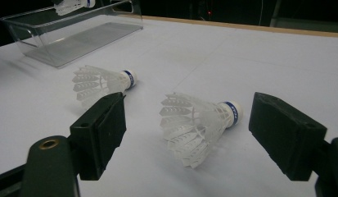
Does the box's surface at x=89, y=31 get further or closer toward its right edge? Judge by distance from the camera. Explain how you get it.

Normal (right, down, forward): (0.82, 0.41, -0.40)
Result: further

